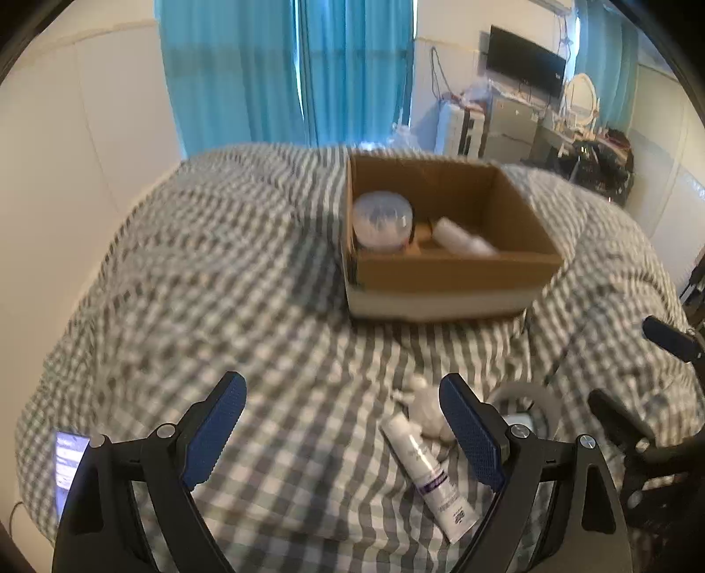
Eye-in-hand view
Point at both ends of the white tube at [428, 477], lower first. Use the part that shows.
[468, 534] and [388, 417]
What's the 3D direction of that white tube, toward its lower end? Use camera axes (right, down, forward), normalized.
x=0.51, y=0.69, z=-0.52
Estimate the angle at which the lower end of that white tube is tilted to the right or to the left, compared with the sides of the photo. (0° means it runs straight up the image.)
34° to the right
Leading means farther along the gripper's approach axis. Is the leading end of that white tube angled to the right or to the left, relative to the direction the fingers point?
to the left
